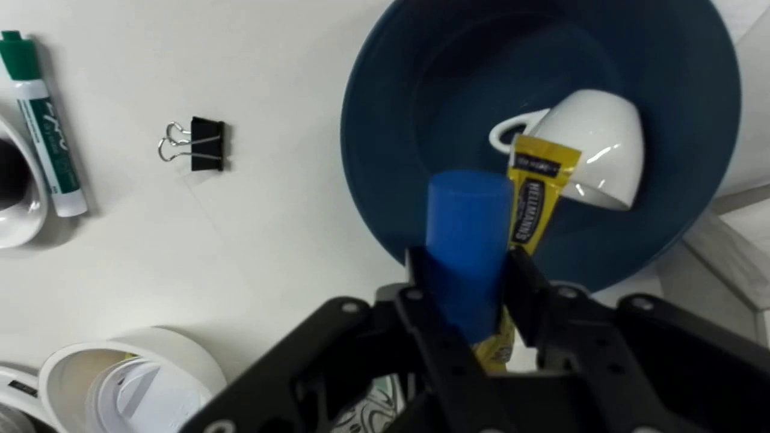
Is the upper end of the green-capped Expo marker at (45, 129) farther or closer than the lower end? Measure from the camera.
closer
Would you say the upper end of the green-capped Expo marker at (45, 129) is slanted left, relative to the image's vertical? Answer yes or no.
yes
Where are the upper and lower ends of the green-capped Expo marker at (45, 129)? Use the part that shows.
(10, 30) and (75, 216)
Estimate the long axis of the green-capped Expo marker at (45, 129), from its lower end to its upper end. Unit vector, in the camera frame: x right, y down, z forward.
[-0.03, -0.92, -0.40]
